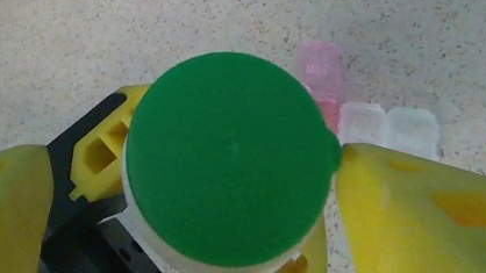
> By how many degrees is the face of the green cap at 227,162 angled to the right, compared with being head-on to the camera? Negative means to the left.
0
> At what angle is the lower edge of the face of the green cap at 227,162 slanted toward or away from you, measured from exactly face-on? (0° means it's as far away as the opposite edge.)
12 degrees toward
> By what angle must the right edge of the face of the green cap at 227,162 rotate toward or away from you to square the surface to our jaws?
Turn it 4 degrees away from me
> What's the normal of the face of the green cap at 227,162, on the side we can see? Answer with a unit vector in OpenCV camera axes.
(0.03, -0.25, -0.97)
